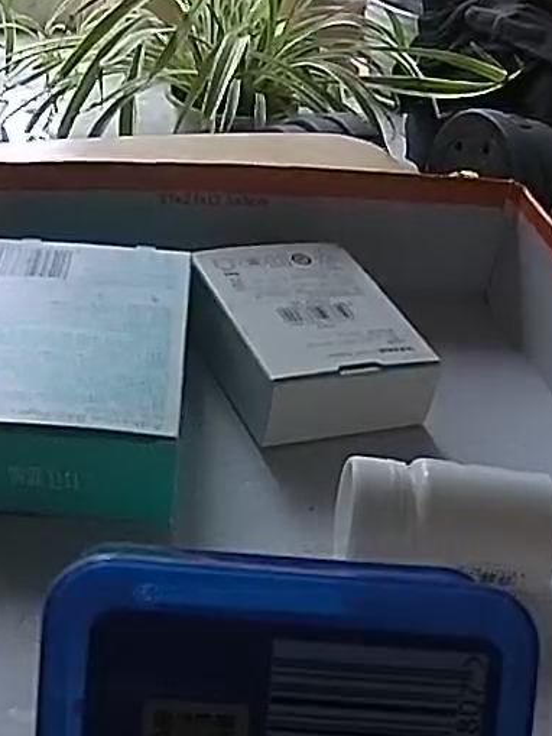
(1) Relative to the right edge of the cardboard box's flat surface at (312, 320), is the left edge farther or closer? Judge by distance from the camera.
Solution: closer
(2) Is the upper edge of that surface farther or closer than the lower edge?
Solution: farther
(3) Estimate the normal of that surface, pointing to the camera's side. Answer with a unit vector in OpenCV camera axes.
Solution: (0.15, -0.81, -0.57)
